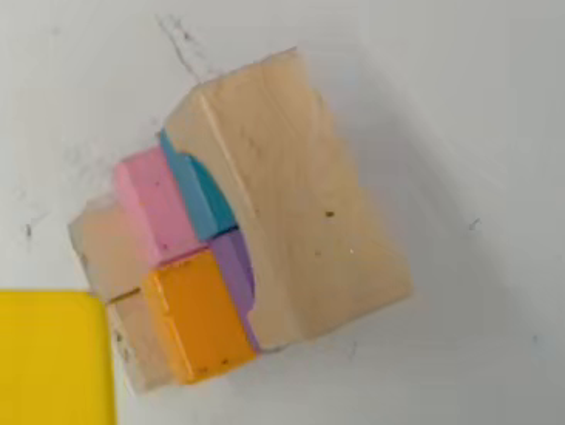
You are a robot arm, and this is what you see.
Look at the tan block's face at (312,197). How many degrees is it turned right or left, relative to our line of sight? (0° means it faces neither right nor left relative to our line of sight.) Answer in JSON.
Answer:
{"direction": "right", "degrees": 31}
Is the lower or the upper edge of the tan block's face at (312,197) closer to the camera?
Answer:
The lower edge
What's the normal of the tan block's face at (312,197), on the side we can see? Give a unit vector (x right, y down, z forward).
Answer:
[0.49, -0.16, -0.86]
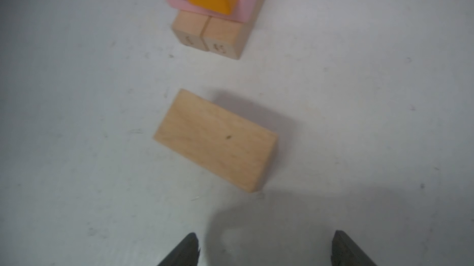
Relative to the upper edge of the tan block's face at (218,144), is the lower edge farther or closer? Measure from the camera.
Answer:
Closer
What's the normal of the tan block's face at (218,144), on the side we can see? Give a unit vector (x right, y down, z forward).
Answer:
[-0.20, -0.27, -0.94]
